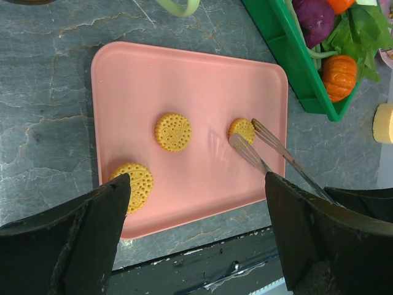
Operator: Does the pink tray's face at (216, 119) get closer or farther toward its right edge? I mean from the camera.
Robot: farther
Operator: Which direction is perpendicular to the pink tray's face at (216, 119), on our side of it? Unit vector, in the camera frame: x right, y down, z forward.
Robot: (0.54, 0.12, -0.83)
